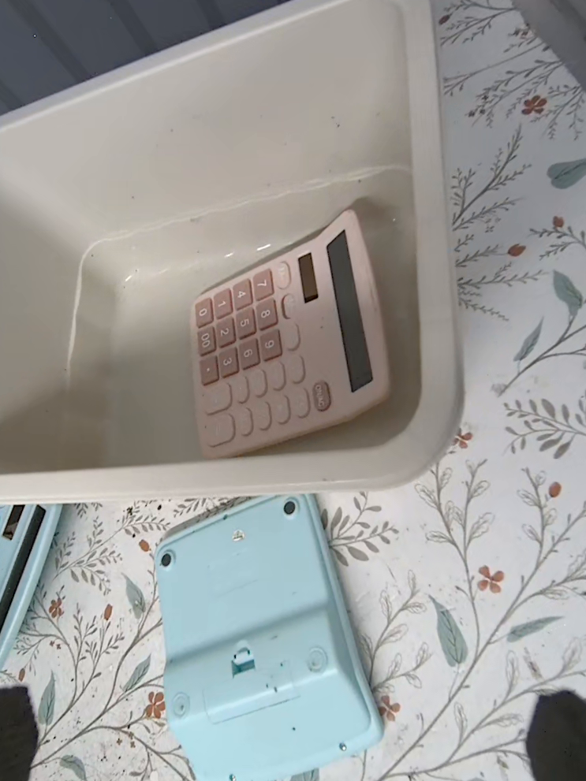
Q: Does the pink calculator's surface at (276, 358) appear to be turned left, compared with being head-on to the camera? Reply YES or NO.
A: YES
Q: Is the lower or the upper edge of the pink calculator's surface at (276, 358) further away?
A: upper
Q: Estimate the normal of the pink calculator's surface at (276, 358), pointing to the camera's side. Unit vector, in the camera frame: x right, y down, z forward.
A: [-0.48, -0.24, -0.84]
